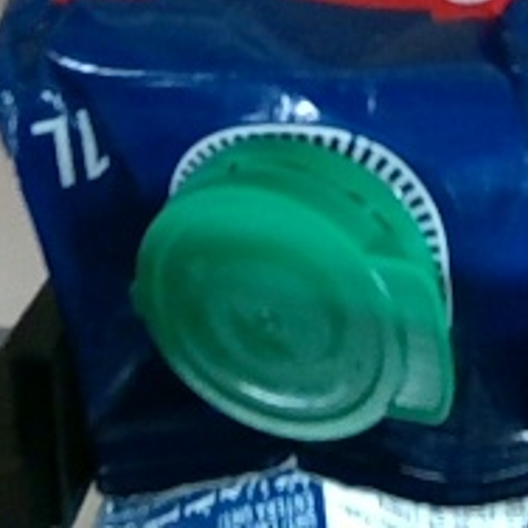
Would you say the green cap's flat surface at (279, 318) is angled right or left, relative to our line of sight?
left
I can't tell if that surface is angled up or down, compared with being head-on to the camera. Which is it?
down
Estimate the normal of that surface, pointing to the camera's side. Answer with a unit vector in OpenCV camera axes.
[-0.25, 0.61, -0.75]
